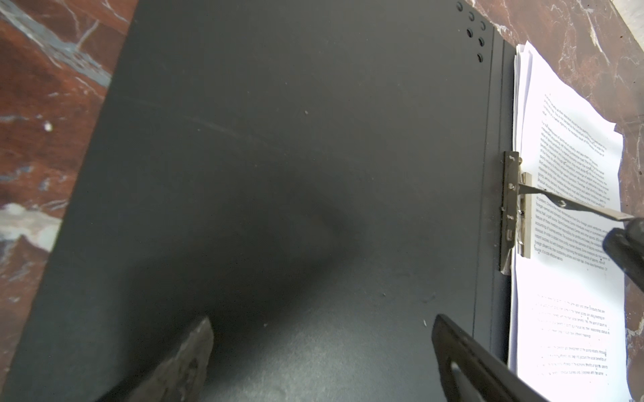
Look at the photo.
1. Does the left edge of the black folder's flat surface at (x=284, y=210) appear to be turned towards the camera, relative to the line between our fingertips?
Yes.
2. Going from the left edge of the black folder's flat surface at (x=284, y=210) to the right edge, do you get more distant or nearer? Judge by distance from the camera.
More distant.
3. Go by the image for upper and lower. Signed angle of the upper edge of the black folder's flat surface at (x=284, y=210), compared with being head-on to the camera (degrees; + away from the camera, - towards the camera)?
3
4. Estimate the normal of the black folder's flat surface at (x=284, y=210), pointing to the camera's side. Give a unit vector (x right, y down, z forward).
x=0.40, y=-0.08, z=-0.91
